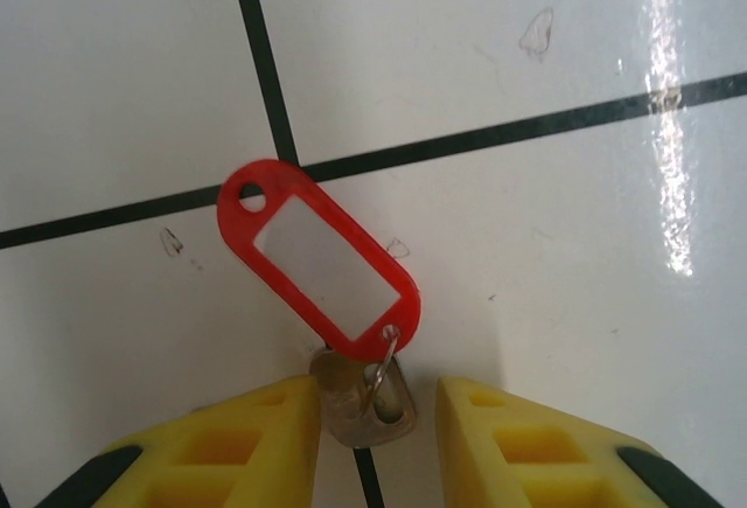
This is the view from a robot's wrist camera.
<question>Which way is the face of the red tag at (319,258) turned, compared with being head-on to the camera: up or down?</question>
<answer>Down.</answer>
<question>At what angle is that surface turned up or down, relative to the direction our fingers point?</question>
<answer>13° up.</answer>
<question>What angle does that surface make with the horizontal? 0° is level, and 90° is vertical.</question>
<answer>0°.</answer>
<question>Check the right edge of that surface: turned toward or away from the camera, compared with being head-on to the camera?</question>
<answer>Toward the camera.</answer>
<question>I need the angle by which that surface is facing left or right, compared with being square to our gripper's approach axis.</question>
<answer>7° left.</answer>
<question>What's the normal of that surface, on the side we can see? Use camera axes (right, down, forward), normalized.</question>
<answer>[-0.12, 0.27, -0.95]</answer>
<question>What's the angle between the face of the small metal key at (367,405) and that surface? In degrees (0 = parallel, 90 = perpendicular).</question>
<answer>2°.</answer>
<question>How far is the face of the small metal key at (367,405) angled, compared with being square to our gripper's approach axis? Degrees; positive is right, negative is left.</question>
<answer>-7</answer>
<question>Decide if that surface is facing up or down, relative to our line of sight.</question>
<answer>Down.</answer>
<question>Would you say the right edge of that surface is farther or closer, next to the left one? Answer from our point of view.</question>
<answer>Closer.</answer>
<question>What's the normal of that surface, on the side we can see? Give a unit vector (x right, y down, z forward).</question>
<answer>[-0.12, 0.25, -0.96]</answer>
